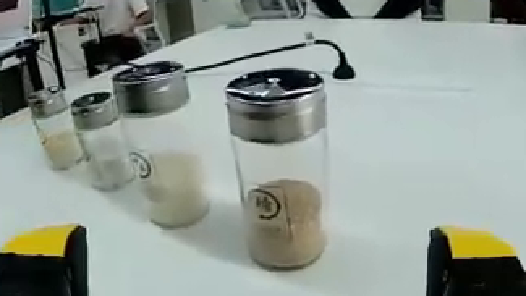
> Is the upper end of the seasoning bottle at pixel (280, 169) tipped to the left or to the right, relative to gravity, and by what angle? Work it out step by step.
Ends: upper (272, 69); lower (287, 268)
Axis, lower to upper (right, down, forward): (-0.09, -0.89, -0.44)
Up: (-0.10, -0.87, -0.49)
Result: 0 deg.
